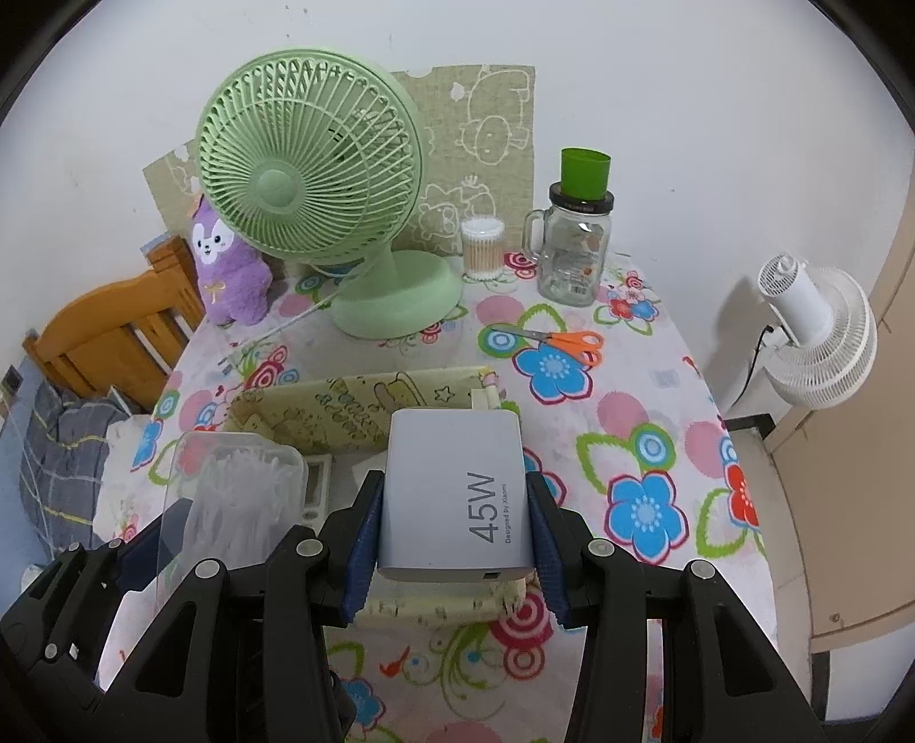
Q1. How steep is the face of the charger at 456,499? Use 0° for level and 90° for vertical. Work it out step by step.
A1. Normal (right, down, forward): x=-0.01, y=-0.63, z=-0.78
Up: x=-0.08, y=-0.65, z=-0.75
Result: 4°

